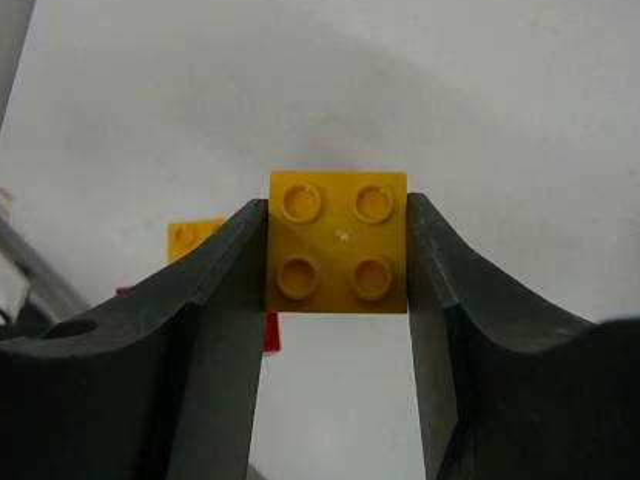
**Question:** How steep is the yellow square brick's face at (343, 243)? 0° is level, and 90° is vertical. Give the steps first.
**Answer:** Normal (right, down, forward): [-0.10, -0.15, -0.98]
Up: [-0.59, 0.11, -0.80]
Result: 34 degrees

